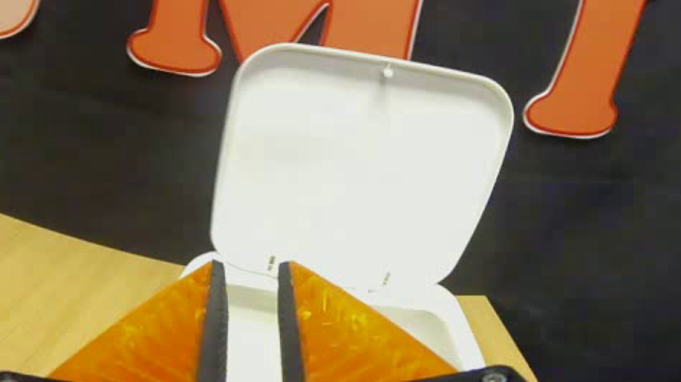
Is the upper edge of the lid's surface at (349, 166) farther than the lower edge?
No
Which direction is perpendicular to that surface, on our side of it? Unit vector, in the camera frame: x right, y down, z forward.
[0.03, 0.50, -0.86]
